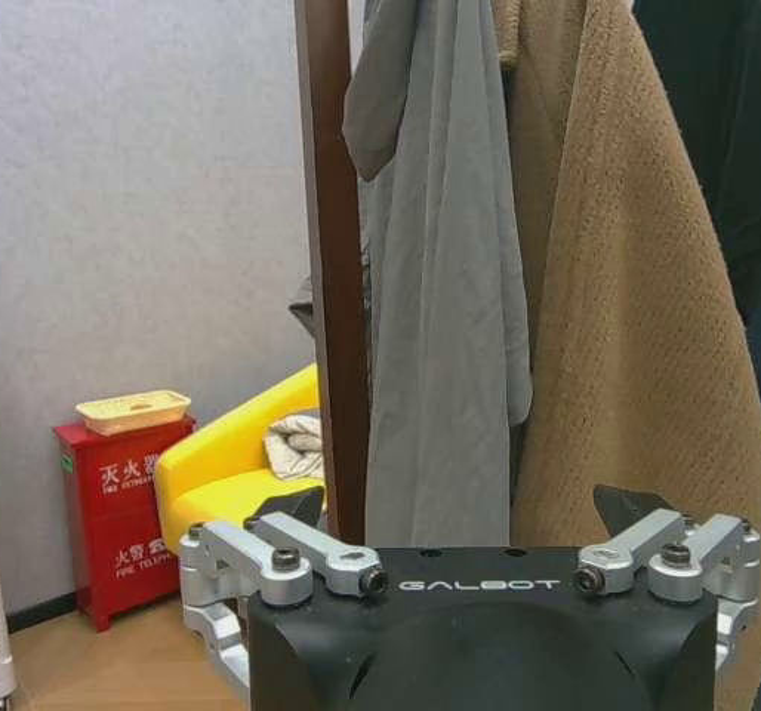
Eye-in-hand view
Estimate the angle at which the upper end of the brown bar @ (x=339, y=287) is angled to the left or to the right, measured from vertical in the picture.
4 deg left
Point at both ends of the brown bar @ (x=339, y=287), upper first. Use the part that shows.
(x=321, y=0) and (x=356, y=543)
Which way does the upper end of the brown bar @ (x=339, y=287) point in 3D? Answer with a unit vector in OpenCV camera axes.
(-0.06, -0.99, -0.11)
